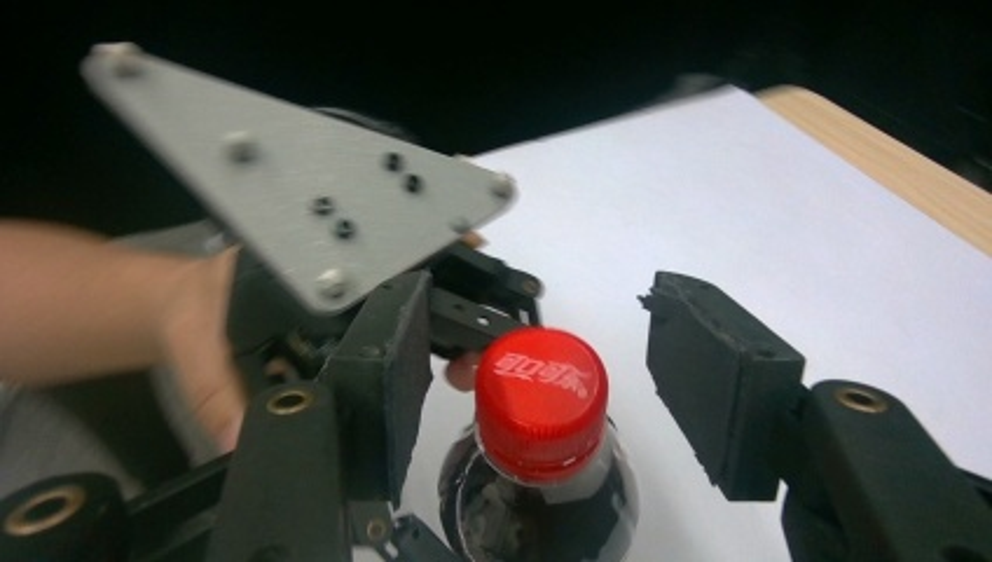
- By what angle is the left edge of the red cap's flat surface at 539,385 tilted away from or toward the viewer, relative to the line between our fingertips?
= 2° away from the viewer.
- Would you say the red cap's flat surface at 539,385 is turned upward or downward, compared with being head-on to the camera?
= Upward.
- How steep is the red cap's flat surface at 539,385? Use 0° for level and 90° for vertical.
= 4°.
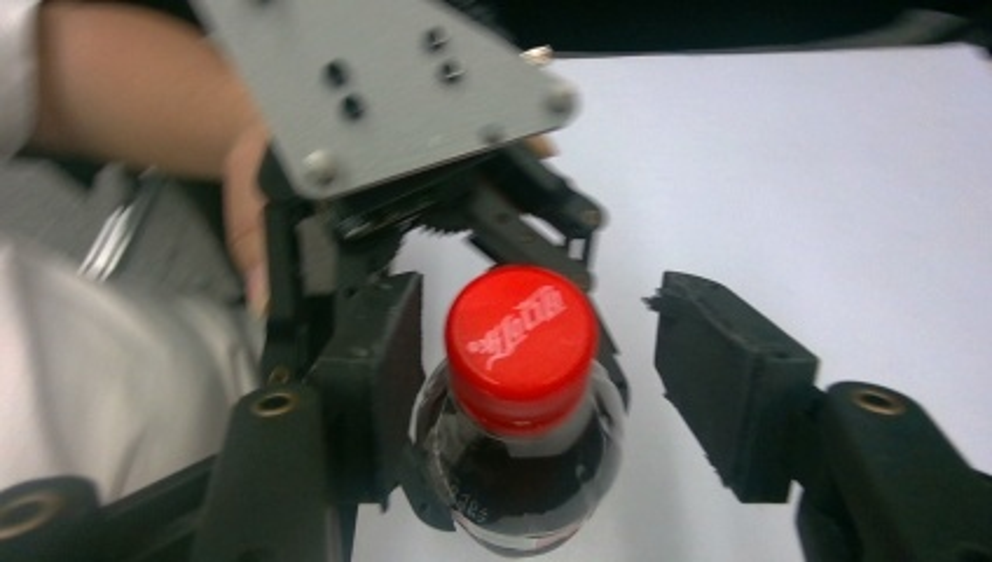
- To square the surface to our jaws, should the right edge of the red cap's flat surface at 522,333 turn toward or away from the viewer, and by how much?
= Turn it 2° away from the viewer.
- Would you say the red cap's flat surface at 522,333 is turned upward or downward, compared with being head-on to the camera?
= Upward.
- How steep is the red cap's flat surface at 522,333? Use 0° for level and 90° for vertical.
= 3°.
